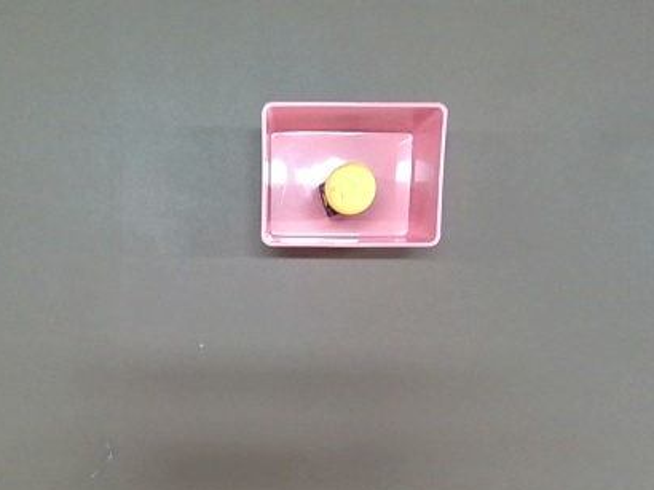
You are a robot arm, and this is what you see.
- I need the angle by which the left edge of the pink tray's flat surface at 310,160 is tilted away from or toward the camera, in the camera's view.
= Toward the camera by 6°.
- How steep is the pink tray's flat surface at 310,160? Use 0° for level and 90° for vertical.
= 1°.
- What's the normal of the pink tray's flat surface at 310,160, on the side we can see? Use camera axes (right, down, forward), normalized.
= x=0.14, y=-0.01, z=-0.99
